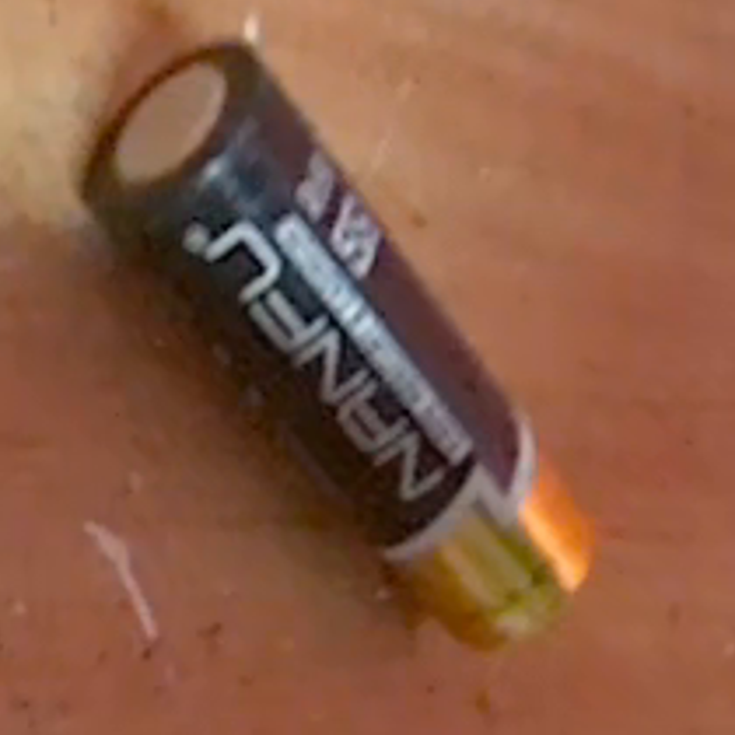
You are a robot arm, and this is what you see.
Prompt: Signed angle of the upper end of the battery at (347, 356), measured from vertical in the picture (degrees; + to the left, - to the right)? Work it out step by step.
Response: Ends: upper (138, 88); lower (551, 616)
Result: 38

